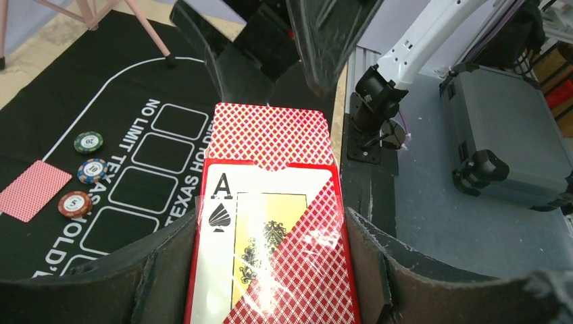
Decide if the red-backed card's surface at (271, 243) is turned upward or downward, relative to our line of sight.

up

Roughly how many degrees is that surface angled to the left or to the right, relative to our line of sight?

5° right

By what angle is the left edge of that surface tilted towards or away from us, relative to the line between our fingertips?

8° towards

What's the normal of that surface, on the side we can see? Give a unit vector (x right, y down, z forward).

x=0.13, y=-0.58, z=-0.80

